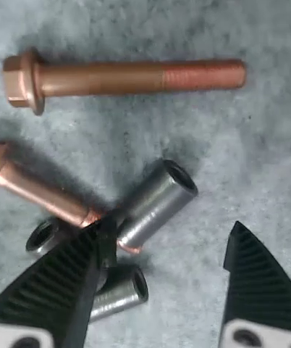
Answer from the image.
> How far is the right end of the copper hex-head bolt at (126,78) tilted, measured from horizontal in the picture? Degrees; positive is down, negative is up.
-3
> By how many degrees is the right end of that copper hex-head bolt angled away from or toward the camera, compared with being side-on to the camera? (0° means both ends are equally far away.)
away from the camera by 7°
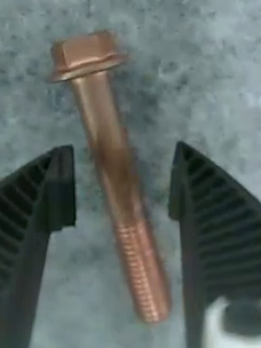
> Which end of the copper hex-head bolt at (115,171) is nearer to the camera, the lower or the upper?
the upper end
